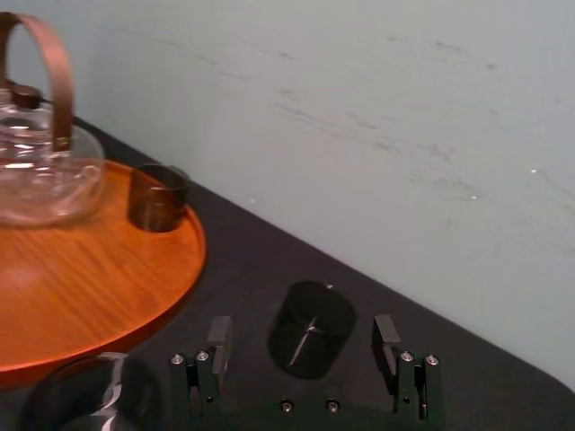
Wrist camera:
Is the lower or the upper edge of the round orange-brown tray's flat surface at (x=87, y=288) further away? upper
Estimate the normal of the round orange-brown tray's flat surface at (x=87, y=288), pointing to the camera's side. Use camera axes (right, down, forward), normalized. x=0.30, y=-0.84, z=-0.45
